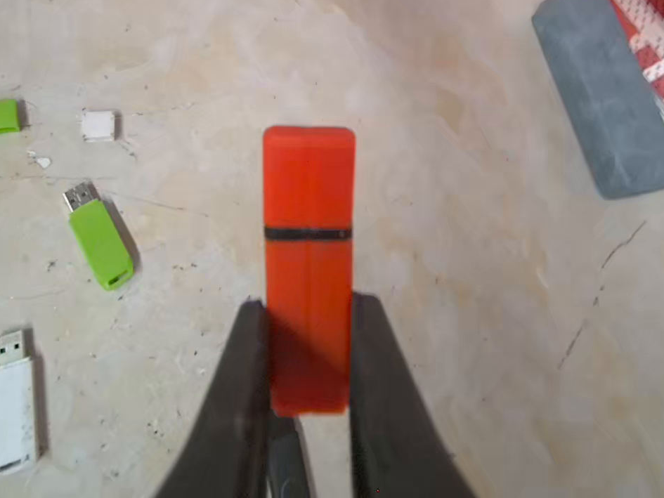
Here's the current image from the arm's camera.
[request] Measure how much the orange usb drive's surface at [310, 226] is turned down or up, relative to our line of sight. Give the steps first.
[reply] Normal (right, down, forward): (0.05, 0.44, -0.90)
Result: Down by 24 degrees
